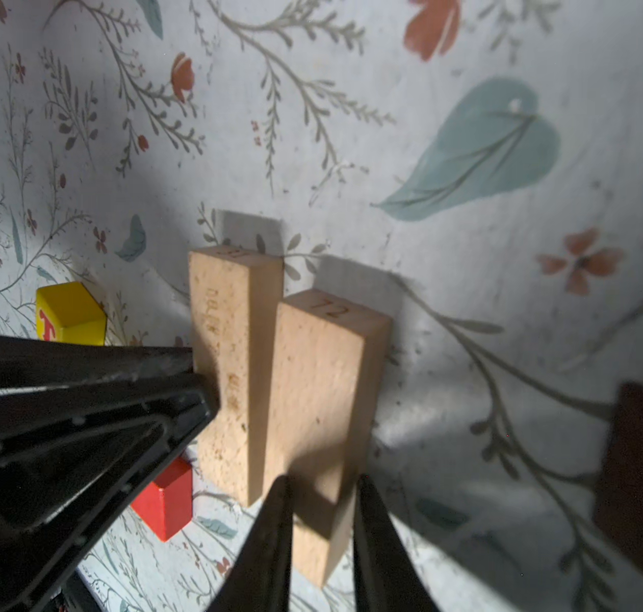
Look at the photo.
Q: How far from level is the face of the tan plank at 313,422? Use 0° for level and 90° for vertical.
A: 2°
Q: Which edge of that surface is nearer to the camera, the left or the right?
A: right
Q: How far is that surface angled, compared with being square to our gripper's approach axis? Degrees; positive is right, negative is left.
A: -33
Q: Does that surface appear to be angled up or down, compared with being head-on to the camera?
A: down
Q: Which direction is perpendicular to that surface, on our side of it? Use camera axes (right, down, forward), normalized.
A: [-0.54, 0.23, -0.81]
